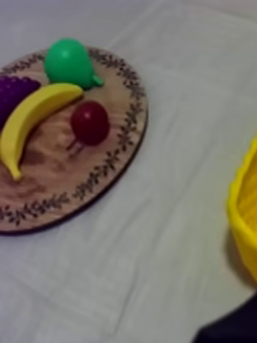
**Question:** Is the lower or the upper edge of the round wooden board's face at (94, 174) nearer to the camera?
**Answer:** lower

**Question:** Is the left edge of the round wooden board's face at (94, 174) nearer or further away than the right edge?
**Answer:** further away

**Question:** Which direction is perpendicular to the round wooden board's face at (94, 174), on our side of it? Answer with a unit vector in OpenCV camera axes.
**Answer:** [-0.23, -0.59, -0.77]

